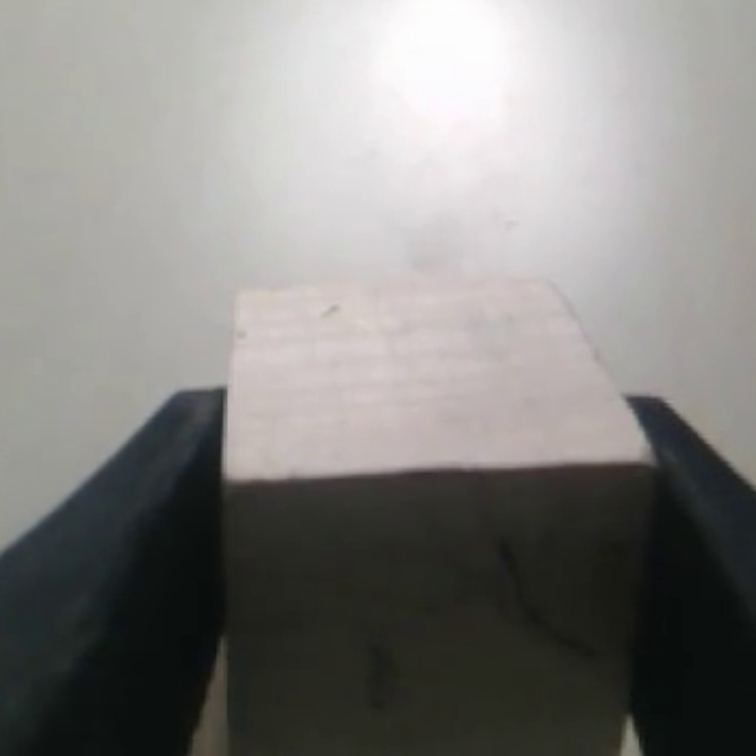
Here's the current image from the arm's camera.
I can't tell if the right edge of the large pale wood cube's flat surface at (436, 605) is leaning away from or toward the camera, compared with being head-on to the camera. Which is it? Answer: Away
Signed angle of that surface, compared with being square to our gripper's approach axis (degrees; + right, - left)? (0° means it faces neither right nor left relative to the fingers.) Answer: 6
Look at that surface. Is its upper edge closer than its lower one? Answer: Yes
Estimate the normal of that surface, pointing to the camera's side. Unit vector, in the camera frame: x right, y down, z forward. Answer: [0.07, 0.47, -0.88]
